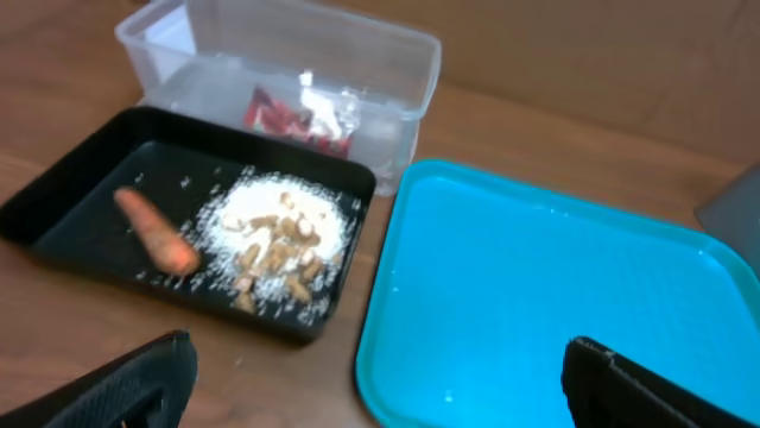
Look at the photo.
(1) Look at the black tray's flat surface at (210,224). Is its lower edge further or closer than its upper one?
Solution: Closer.
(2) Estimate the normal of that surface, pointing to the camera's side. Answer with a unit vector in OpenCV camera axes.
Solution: x=0.16, y=-0.65, z=-0.74
